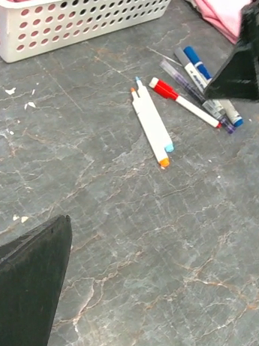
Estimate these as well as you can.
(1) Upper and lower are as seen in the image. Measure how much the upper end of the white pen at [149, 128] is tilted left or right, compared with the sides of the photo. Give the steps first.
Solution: Ends: upper [131, 88]; lower [166, 167]
Result: 24° left
